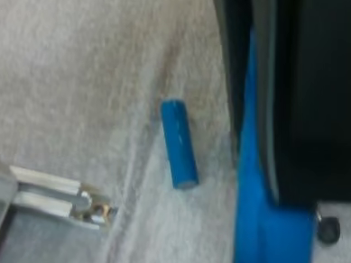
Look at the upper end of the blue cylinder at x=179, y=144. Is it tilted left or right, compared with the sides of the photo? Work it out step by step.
Ends: upper x=171, y=99; lower x=187, y=188
Result: Left.
